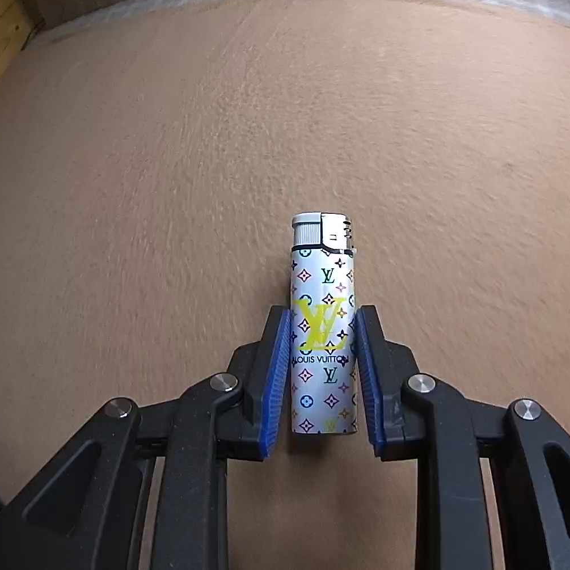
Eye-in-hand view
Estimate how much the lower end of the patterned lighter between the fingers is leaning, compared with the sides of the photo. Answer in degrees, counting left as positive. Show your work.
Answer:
Ends: lower (x=324, y=434); upper (x=320, y=212)
Result: -1
